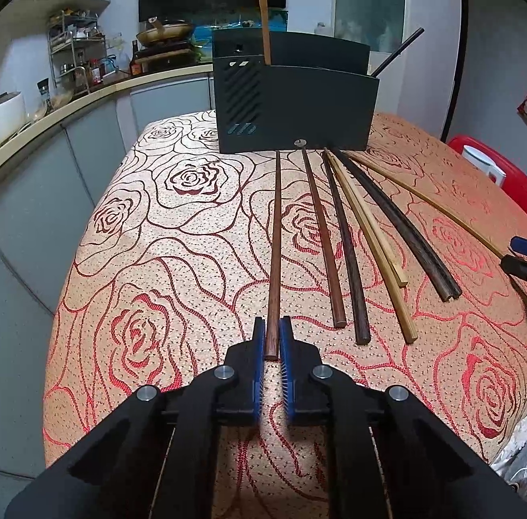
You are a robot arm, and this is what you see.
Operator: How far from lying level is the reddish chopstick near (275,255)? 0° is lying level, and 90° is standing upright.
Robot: 1°.
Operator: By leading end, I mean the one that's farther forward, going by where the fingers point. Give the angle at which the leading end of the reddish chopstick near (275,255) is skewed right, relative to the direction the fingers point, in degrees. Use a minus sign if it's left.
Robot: 3
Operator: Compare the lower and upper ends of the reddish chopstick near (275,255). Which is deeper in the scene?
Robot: The upper end.
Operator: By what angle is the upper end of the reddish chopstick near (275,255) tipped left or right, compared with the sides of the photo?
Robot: Right by 2°.
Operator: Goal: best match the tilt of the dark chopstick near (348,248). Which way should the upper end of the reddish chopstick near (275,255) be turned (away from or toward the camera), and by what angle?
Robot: Turn it toward the camera by 1°.
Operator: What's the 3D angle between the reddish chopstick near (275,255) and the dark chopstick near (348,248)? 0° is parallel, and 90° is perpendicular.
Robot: 2°.
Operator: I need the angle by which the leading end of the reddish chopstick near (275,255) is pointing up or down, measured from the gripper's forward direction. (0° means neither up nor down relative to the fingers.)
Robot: Up by 33°.
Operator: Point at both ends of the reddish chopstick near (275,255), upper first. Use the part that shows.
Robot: (279,151) and (271,360)
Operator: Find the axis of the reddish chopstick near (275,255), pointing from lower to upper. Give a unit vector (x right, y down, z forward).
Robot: (0.06, -0.73, 0.68)
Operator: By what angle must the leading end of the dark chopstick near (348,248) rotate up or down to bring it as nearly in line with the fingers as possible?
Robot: Turn it down by 33°.
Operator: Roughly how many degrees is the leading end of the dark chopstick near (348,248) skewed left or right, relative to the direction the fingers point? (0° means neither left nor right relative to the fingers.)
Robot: Right by 5°.
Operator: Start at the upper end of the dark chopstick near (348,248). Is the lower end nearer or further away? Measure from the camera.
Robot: Nearer.
